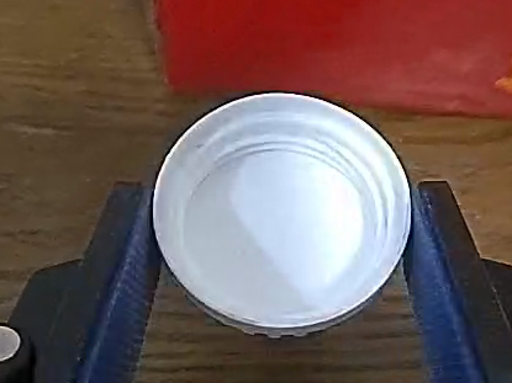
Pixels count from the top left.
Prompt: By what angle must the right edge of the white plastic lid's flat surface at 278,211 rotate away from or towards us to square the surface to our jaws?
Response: 0°

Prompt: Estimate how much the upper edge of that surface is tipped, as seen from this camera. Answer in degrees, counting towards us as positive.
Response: -26

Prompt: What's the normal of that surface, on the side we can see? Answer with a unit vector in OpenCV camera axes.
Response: x=-0.01, y=-0.47, z=-0.88

